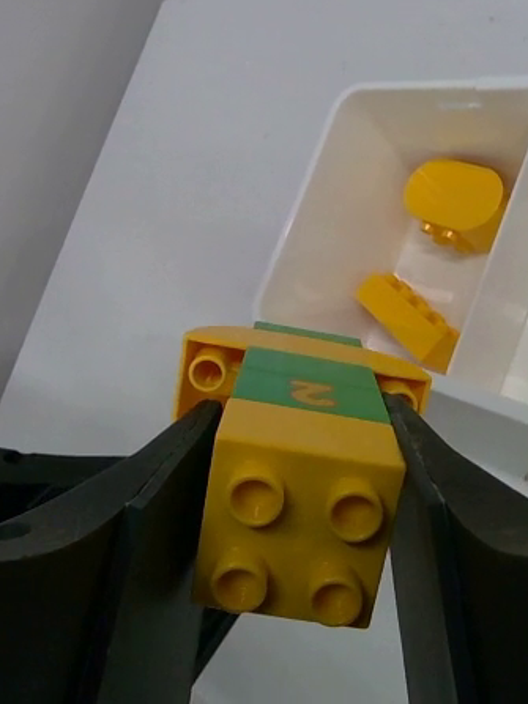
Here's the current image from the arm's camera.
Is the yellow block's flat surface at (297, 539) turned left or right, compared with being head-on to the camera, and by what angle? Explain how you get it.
Normal (right, down, forward): (-0.08, 0.21, -0.97)
Result: Left by 2 degrees.
